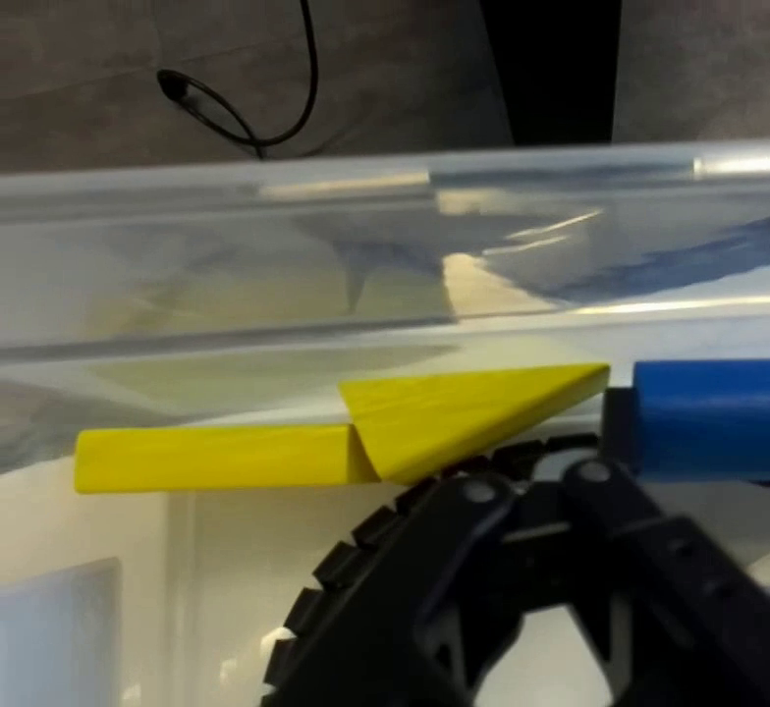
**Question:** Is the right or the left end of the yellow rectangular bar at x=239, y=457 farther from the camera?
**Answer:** The left end

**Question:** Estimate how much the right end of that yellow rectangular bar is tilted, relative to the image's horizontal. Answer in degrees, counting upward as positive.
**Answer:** 1

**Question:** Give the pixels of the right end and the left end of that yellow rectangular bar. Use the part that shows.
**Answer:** x=378, y=454 and x=74, y=462

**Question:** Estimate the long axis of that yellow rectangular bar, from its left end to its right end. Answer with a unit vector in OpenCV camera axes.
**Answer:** [0.97, -0.02, -0.26]

